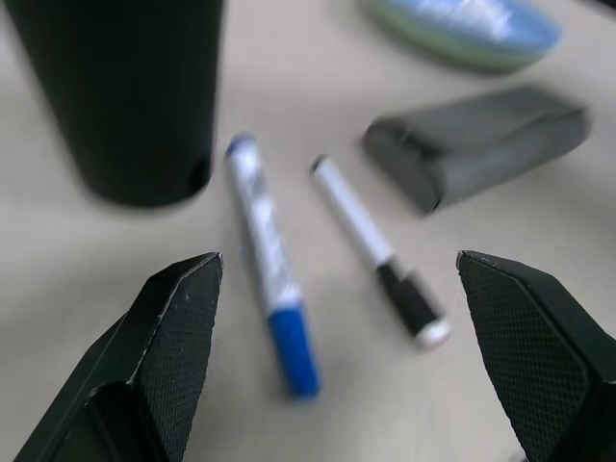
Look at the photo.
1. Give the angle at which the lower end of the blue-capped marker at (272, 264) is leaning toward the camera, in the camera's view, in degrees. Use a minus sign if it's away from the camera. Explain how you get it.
Ends: lower (310, 397); upper (236, 135)
Axis, upper to lower (right, down, forward): x=0.28, y=0.74, z=-0.62
Result: 40
